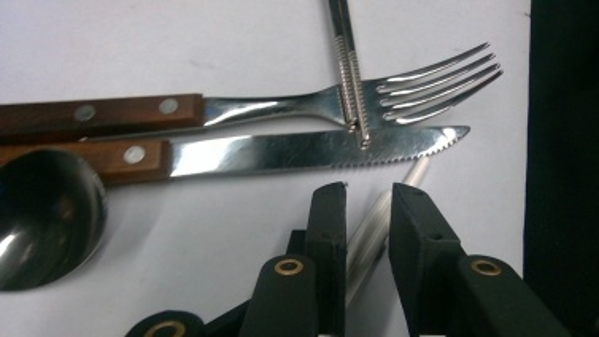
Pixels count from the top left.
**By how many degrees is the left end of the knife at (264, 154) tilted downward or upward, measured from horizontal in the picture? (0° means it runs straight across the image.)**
Down by 3°

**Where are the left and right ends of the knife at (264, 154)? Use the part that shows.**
(1, 168) and (469, 143)

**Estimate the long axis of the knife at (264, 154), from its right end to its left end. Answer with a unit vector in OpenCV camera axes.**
x=-0.99, y=0.07, z=-0.09

